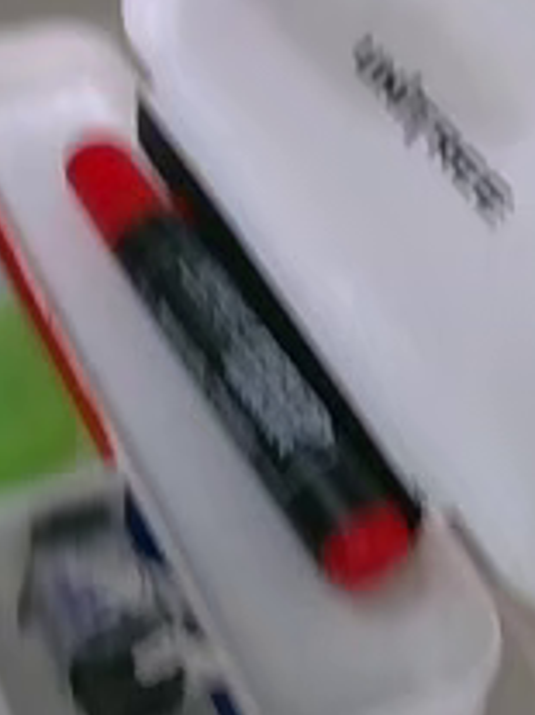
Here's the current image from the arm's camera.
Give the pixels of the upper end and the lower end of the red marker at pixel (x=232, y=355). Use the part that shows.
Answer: (x=82, y=145) and (x=387, y=572)
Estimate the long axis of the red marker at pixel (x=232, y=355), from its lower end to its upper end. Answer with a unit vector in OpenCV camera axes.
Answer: x=-0.49, y=-0.67, z=0.56
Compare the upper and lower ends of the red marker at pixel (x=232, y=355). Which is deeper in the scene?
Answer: the upper end
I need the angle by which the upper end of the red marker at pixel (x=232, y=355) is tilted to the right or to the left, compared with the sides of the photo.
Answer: 36 deg to the left
